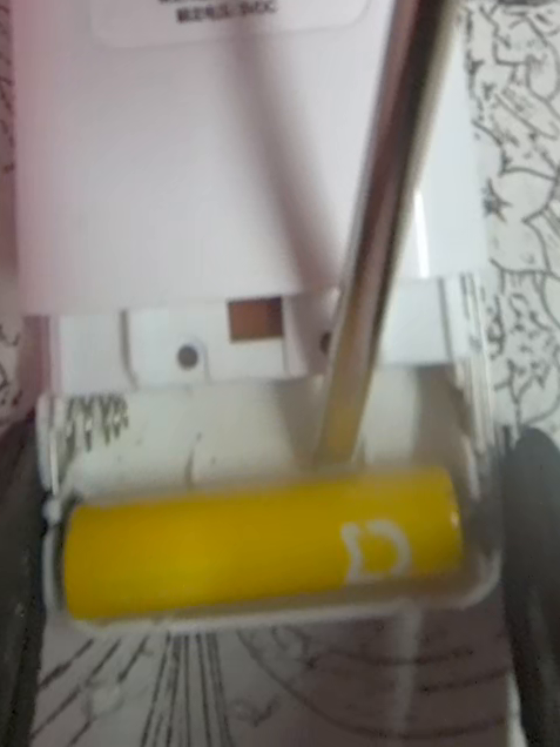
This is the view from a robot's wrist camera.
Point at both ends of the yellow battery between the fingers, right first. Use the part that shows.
[461, 521] and [60, 570]
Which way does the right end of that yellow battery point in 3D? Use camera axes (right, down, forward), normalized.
[0.99, -0.10, -0.04]
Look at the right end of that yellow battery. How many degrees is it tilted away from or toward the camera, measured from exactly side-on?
4° toward
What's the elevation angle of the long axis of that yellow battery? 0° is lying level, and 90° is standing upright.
1°
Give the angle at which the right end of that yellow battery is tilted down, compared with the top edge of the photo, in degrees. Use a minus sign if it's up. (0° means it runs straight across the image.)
-7
